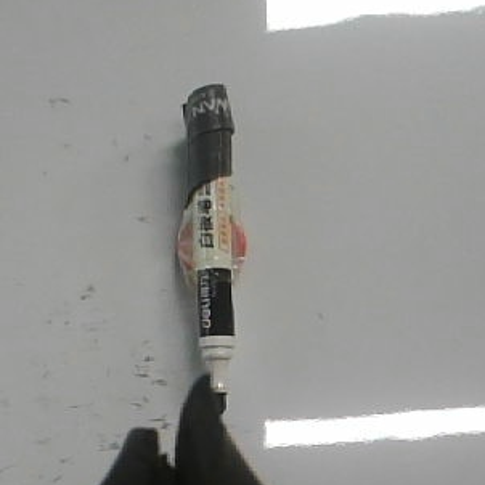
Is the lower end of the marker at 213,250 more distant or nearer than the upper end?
Nearer.
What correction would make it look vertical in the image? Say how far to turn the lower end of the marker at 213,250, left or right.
Turn it left by 2 deg.
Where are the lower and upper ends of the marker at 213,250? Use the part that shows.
220,410 and 206,84
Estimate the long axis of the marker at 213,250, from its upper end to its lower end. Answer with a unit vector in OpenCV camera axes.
x=0.05, y=0.96, z=-0.27
